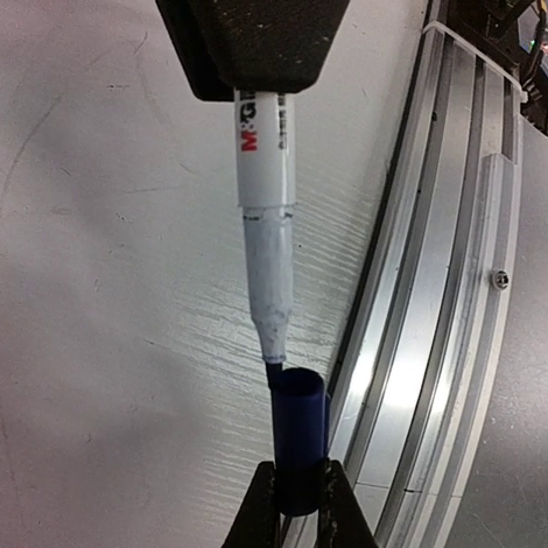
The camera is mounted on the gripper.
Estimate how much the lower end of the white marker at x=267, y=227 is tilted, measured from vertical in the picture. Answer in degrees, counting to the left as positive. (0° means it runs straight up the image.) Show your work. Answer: Ends: lower x=270, y=363; upper x=267, y=90
Result: -1
